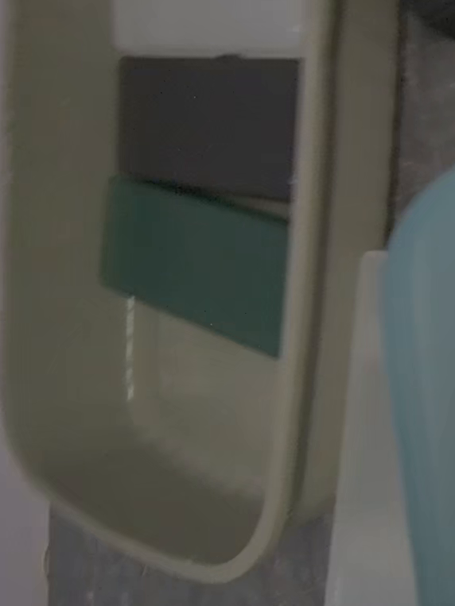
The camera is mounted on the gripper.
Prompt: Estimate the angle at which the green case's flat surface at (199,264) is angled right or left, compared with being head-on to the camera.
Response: 62° left

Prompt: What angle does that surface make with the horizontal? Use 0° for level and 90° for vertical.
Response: 1°

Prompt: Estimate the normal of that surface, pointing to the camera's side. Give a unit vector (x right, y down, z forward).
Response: [-0.87, 0.00, -0.49]

